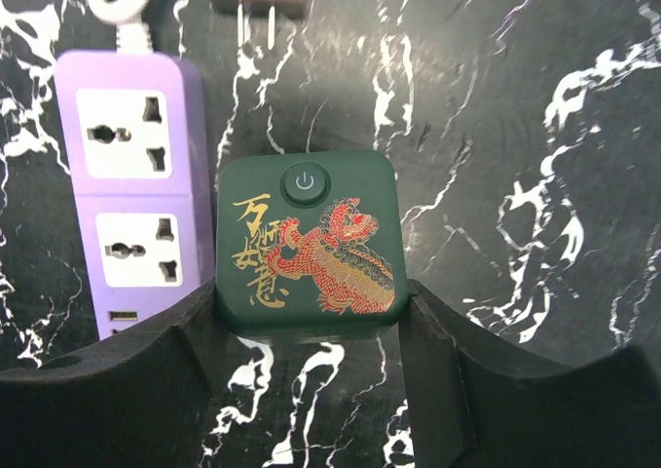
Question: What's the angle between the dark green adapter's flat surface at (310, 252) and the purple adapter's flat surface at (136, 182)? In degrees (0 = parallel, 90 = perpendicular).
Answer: 37 deg

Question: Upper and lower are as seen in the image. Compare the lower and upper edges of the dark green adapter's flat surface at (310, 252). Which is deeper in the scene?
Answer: Upper

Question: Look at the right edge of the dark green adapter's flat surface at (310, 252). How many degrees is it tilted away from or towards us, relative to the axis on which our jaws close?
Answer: Towards by 1 deg

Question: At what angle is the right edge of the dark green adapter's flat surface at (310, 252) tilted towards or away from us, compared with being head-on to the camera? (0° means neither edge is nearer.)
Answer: Towards by 5 deg

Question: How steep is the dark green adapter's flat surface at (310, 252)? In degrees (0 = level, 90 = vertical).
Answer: 37 deg

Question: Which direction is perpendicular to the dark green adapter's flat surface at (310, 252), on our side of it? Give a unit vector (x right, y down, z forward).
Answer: (-0.03, -0.32, -0.95)

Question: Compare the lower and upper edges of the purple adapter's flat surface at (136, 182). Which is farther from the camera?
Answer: Lower

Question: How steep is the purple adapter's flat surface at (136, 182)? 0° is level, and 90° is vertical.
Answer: 1 deg

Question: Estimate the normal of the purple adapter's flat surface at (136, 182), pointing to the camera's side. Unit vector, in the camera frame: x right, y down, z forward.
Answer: (0.06, 0.31, -0.95)

